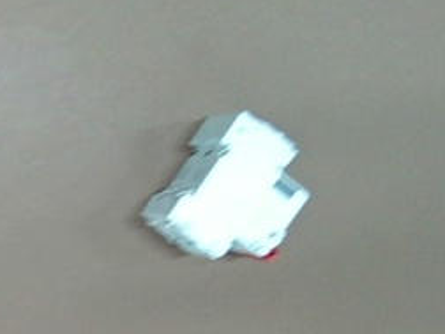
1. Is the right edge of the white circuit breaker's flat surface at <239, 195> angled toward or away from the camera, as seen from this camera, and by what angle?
away by 32 degrees
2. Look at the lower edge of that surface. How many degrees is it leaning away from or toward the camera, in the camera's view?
away by 4 degrees
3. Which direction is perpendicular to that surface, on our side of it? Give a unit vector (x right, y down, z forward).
[0.51, 0.03, -0.86]
